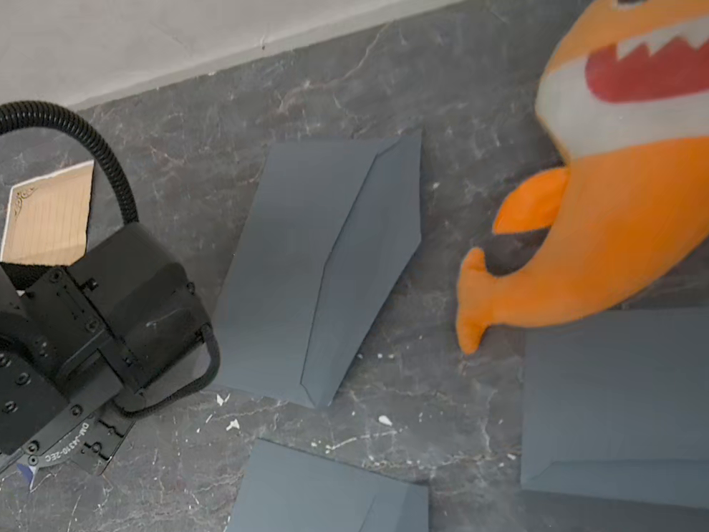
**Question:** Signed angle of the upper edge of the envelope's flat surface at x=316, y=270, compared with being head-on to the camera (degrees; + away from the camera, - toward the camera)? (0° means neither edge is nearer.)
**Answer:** 31

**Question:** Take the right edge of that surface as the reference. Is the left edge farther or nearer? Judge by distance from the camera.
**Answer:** farther

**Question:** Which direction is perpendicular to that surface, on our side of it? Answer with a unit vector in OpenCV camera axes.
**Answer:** (-0.10, -0.51, -0.85)

